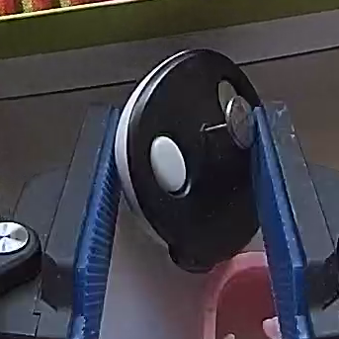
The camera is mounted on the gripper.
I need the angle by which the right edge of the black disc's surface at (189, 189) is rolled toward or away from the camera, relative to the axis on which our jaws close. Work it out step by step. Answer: Normal (right, down, forward): [0.50, 0.00, -0.87]
Line between the fingertips: [1.00, 0.01, -0.01]
Result: 30 deg away from the camera
